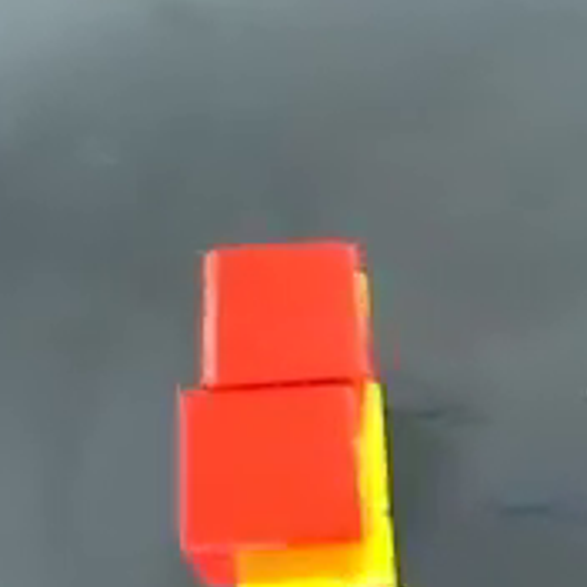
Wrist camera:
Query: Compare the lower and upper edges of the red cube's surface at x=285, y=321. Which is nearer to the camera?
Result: Lower.
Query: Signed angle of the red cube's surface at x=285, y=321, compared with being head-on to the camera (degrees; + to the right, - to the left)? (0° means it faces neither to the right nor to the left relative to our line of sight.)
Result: -4
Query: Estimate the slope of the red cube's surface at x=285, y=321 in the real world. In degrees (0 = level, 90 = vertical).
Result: 1°.
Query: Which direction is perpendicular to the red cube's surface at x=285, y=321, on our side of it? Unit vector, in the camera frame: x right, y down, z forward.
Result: x=-0.06, y=-0.54, z=-0.84
